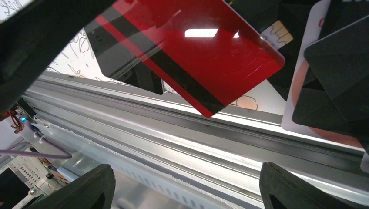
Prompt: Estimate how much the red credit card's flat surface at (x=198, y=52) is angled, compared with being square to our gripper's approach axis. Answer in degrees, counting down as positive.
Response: 19

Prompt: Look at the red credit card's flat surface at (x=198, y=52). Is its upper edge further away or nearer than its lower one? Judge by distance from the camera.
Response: nearer

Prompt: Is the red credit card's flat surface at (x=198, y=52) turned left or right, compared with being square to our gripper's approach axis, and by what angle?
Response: left by 29°

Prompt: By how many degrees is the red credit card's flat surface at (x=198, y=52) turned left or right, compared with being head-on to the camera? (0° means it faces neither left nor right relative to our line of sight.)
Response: left by 29°

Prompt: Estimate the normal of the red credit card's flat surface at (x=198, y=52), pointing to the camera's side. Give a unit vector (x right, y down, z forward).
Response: (-0.49, 0.62, -0.62)

